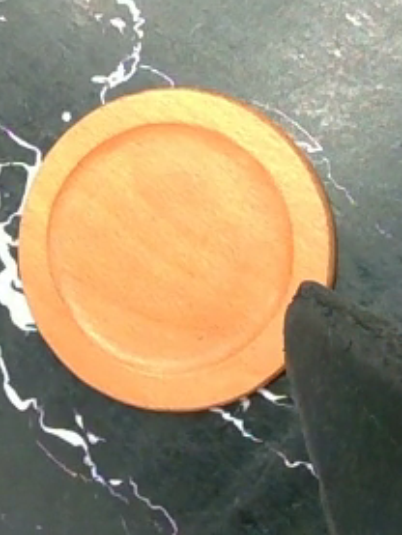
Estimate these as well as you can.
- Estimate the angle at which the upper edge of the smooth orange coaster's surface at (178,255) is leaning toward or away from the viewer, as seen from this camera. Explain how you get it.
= Normal (right, down, forward): x=-0.19, y=0.02, z=-0.98
Result: 0°
